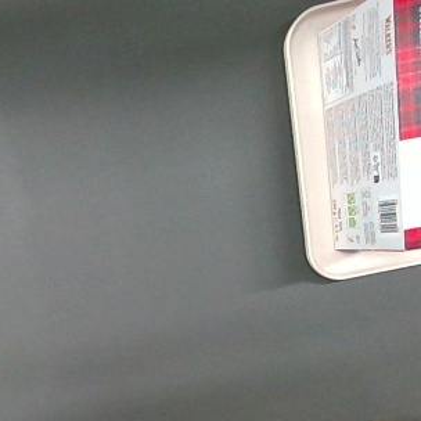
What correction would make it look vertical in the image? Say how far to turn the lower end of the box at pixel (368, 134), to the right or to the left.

Turn it 1 degree left.

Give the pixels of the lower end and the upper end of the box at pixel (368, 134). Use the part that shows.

(370, 253) and (367, 1)

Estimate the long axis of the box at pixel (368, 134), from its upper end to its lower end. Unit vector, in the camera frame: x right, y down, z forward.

x=0.12, y=0.99, z=0.02

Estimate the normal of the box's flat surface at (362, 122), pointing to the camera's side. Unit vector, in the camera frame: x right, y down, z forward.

x=-0.92, y=0.12, z=-0.36

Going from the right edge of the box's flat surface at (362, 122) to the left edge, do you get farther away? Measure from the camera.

Yes.

